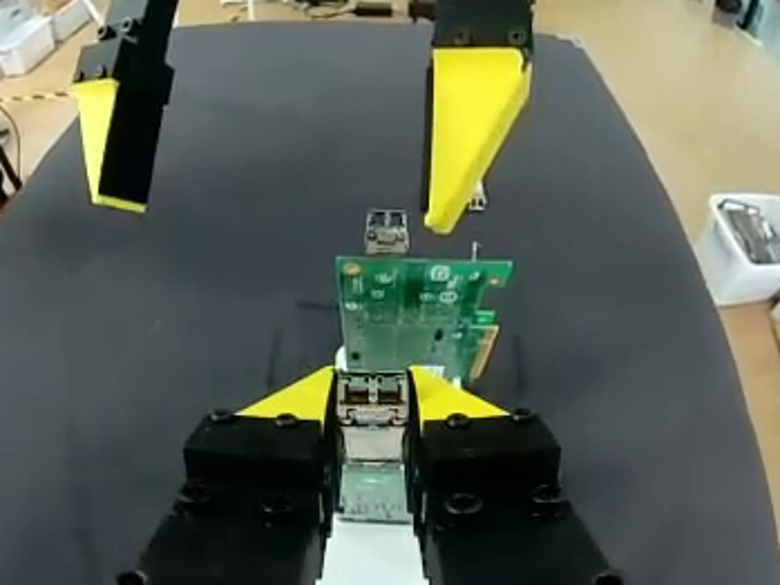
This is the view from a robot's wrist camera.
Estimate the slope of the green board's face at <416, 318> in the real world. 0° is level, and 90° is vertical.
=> 87°
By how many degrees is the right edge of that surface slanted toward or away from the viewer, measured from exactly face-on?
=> 0°
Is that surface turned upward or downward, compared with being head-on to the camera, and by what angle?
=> 54° down
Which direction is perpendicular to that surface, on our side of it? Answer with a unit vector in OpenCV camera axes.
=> x=-0.04, y=0.78, z=-0.62
